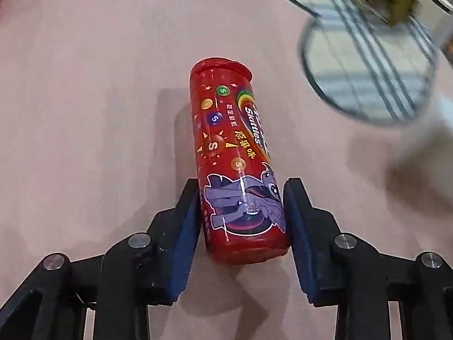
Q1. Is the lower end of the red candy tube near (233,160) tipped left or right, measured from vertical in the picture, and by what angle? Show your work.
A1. Ends: lower (251,263); upper (216,57)
Result: 10° right.

